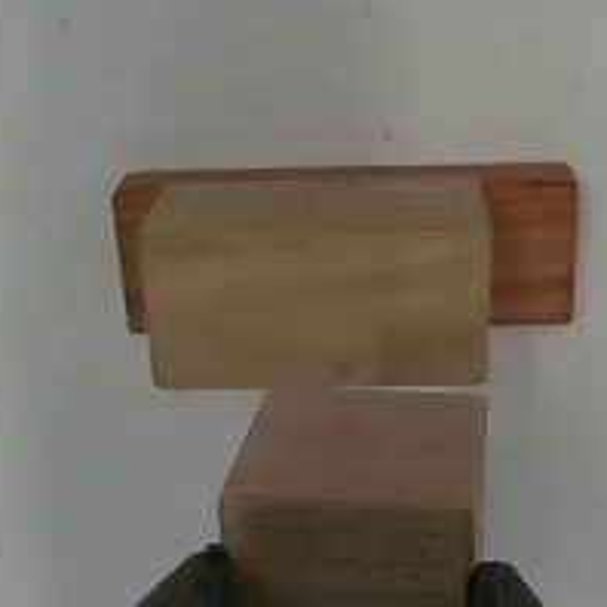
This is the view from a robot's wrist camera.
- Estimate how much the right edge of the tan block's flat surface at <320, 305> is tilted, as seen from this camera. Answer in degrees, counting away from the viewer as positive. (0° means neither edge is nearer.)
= -3
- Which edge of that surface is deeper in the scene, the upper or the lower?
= lower
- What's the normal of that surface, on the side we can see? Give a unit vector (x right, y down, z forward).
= x=-0.06, y=0.38, z=-0.92
